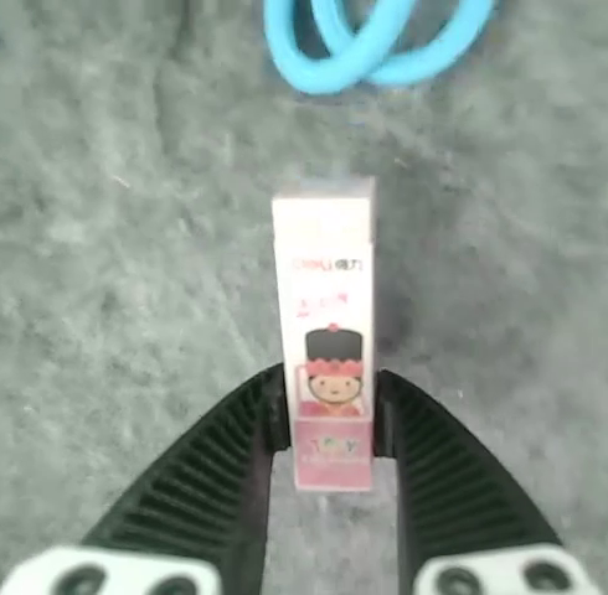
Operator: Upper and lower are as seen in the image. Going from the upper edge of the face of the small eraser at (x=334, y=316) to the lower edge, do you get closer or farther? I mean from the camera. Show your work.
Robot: Normal (right, down, forward): (-0.09, 0.47, -0.88)
Result: Farther.
